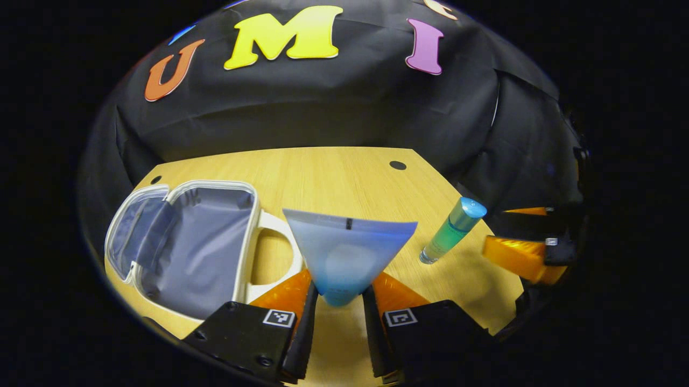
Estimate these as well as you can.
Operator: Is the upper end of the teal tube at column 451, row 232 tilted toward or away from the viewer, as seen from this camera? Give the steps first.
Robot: Ends: upper column 475, row 200; lower column 422, row 262
Axis, lower to upper (right, down, forward): x=0.06, y=-0.77, z=-0.63
Result: Toward.
